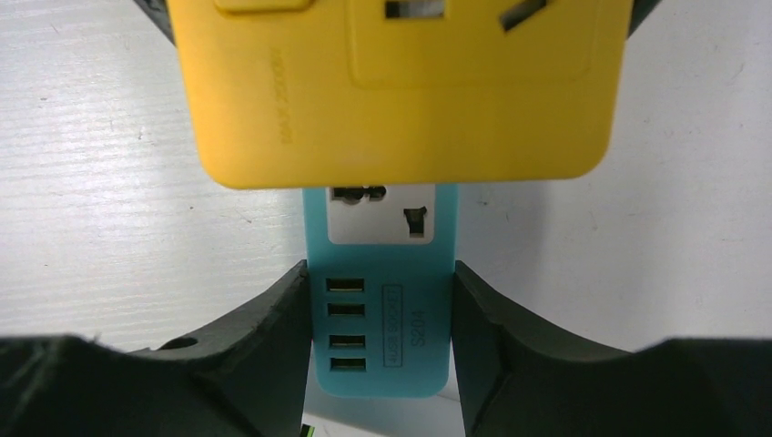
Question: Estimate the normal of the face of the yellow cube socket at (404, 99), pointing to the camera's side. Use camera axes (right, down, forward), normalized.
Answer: (-0.03, 0.27, -0.96)

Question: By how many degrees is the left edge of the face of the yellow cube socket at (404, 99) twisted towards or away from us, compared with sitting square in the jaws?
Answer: away from us by 1 degree

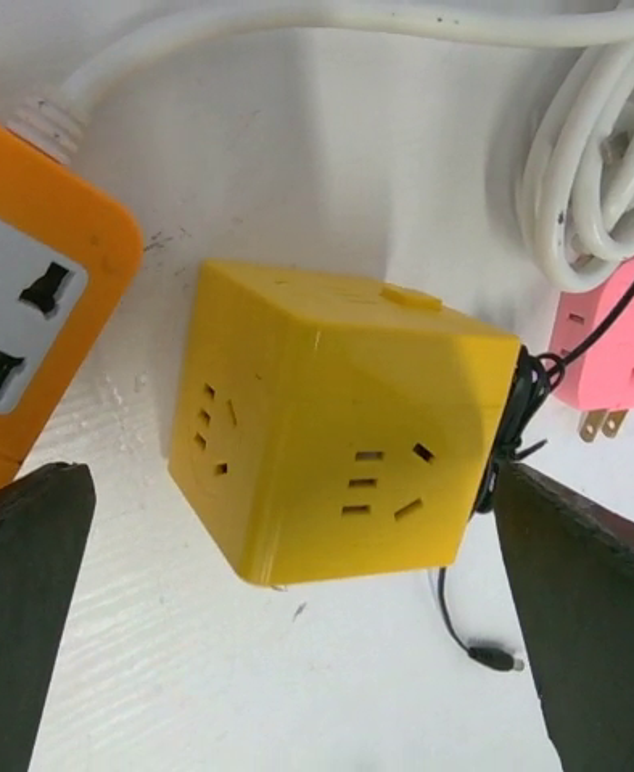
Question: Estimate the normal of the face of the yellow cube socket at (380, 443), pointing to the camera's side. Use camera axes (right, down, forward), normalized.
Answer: (0.44, 0.33, -0.84)

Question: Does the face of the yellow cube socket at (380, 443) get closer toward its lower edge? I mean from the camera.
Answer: no

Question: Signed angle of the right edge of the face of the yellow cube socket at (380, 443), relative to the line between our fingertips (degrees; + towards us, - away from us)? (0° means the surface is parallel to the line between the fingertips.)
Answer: -25

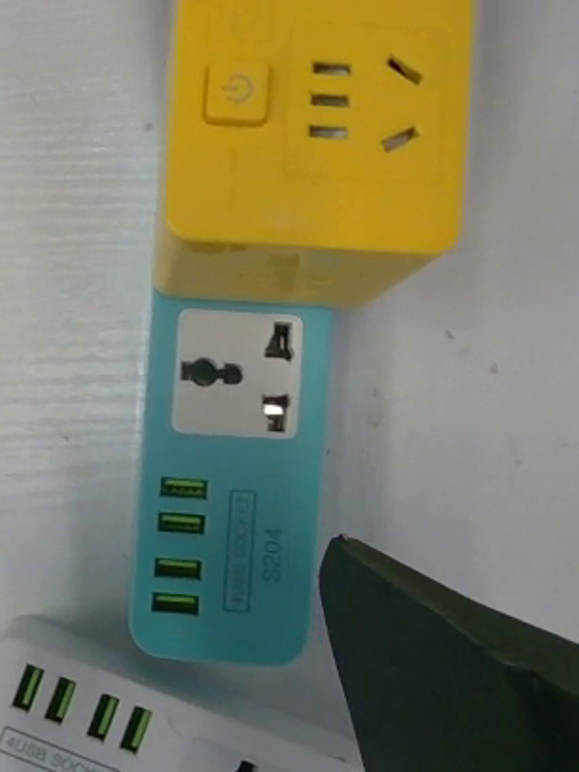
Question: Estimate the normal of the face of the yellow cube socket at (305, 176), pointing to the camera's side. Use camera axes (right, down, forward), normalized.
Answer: (0.23, -0.08, -0.97)

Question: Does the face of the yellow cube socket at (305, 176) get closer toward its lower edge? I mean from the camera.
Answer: yes

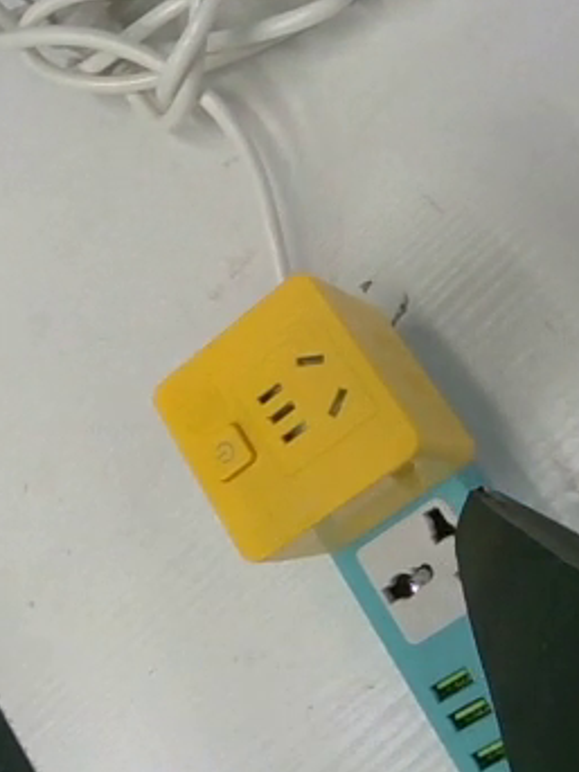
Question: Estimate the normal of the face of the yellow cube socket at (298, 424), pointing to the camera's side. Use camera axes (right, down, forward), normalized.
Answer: (-0.38, -0.12, -0.92)

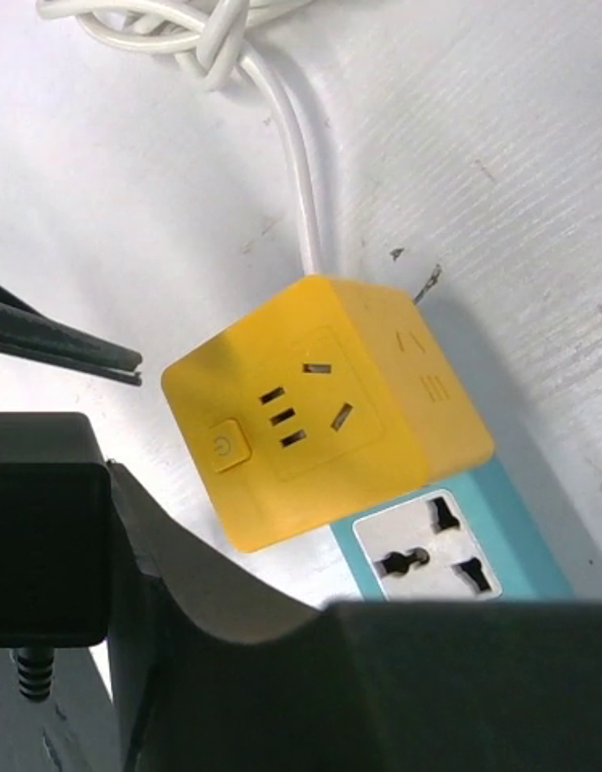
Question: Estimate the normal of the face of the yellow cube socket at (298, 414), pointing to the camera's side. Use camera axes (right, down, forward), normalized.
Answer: (-0.41, 0.00, -0.91)

